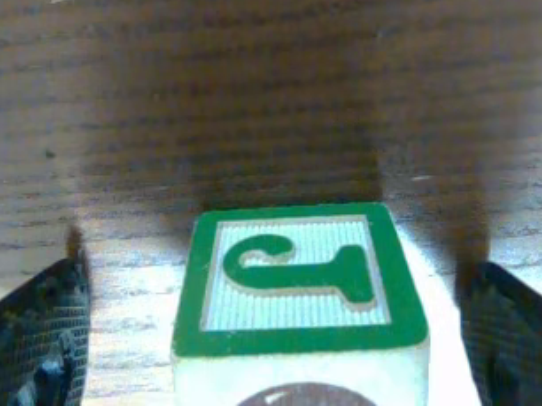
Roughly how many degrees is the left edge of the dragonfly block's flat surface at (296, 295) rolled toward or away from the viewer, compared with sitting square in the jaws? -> 3° away
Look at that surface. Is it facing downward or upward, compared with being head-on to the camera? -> Up
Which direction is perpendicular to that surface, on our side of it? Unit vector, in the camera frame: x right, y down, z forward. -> x=-0.06, y=-0.84, z=-0.53
